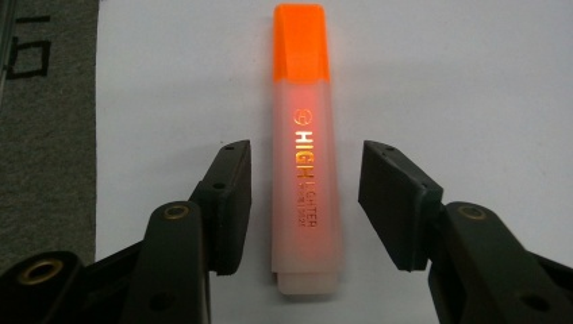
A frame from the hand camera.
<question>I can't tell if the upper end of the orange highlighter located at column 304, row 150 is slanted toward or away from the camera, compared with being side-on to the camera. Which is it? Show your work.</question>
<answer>Ends: upper column 297, row 3; lower column 311, row 293
Axis, lower to upper (right, down, forward): [-0.03, -0.97, 0.25]
Result: Away from the camera.</answer>
